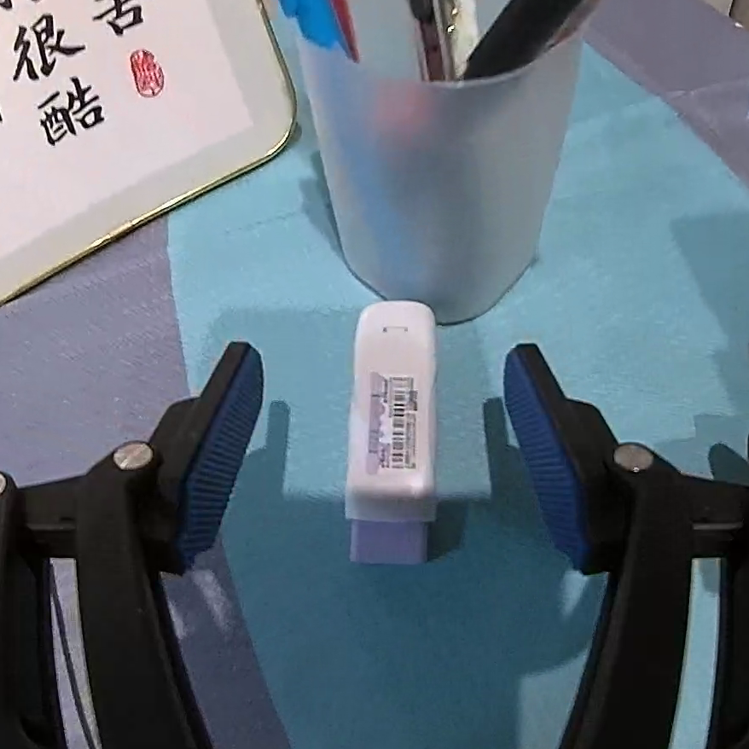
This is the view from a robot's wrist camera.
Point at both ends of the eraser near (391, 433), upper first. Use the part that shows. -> (393, 301) and (388, 563)
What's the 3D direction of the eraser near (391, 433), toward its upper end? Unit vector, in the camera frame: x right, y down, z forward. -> [0.03, -0.95, 0.32]
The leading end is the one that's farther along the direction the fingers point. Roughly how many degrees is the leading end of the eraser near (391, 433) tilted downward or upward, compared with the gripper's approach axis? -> Upward by 39 degrees
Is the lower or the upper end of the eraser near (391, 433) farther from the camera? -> The upper end
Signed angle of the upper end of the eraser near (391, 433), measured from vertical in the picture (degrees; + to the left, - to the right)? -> -1
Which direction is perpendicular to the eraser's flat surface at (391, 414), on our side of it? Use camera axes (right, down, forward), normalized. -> [-0.11, -0.34, -0.93]
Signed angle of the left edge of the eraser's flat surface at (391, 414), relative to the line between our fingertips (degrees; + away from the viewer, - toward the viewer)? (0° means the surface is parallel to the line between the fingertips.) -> 6
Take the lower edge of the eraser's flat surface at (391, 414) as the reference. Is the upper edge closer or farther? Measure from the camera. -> Farther
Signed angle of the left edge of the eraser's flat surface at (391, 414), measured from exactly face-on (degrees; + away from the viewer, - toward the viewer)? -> 5
